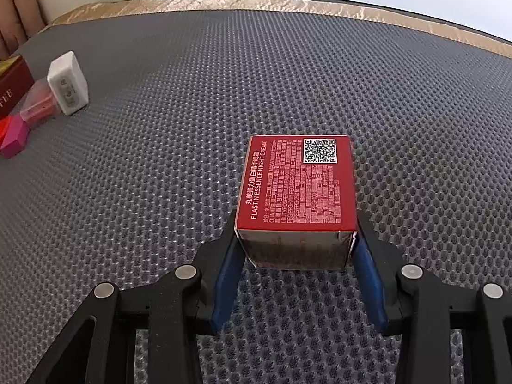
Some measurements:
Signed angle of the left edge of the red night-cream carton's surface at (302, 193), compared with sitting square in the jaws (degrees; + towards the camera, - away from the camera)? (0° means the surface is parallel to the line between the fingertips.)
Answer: -3
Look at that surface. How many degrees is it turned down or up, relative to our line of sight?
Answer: 33° up
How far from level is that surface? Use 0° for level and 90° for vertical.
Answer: 2°
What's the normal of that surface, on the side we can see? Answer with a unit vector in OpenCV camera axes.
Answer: x=-0.17, y=-0.55, z=-0.82
